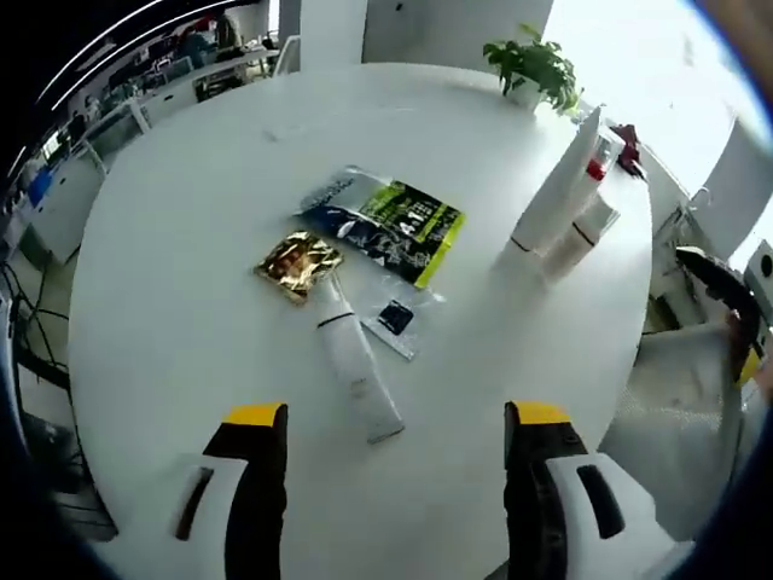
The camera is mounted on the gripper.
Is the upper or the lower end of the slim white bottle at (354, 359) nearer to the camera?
Lower

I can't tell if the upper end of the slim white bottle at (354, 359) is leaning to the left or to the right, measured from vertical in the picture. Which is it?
Left

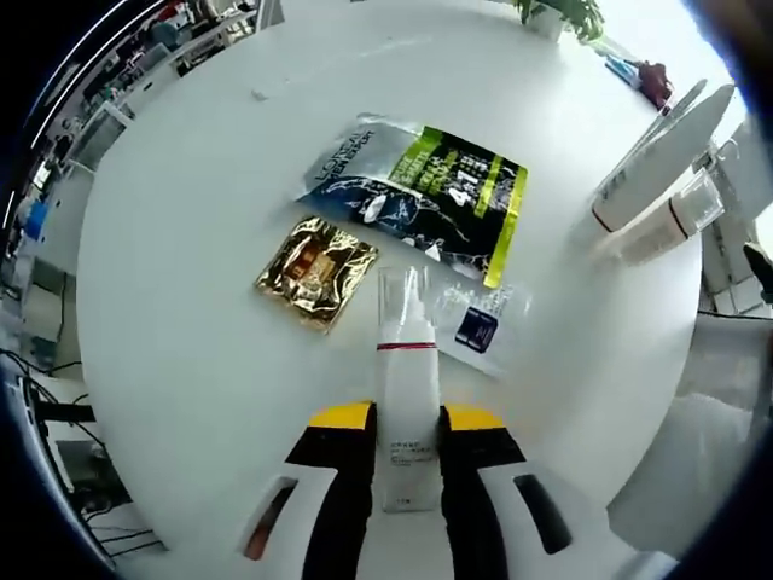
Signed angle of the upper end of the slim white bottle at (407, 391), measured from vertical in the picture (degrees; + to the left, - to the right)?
2

